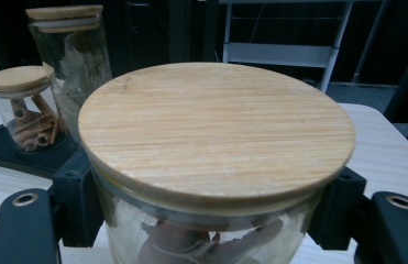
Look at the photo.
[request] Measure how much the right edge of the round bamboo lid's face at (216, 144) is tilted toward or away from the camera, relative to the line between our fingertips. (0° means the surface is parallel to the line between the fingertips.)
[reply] 0°
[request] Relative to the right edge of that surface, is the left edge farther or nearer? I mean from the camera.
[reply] nearer
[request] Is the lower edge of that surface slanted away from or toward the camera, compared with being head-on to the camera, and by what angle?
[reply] toward by 52°
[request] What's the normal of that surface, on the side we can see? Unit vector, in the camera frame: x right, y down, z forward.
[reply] [0.08, -0.82, -0.57]
